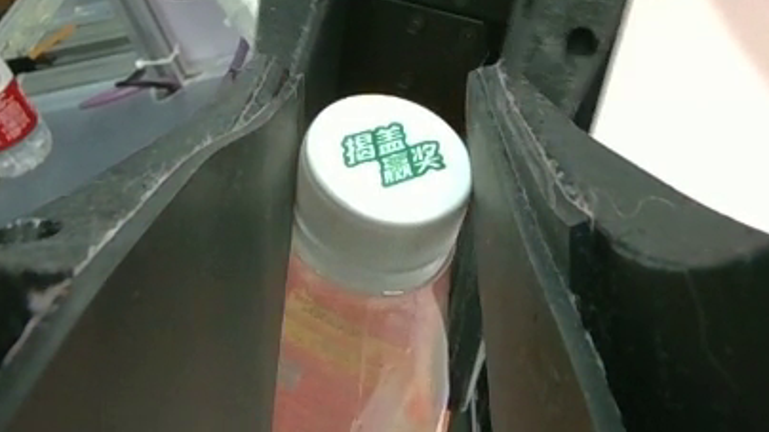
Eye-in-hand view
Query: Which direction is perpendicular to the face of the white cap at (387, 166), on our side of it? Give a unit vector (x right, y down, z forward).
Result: x=0.15, y=-0.55, z=-0.82
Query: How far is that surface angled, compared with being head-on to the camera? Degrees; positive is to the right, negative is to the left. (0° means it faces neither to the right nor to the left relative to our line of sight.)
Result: 11
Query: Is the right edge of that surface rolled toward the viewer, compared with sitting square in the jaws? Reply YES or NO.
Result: NO
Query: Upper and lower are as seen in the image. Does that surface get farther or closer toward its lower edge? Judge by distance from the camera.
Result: Closer
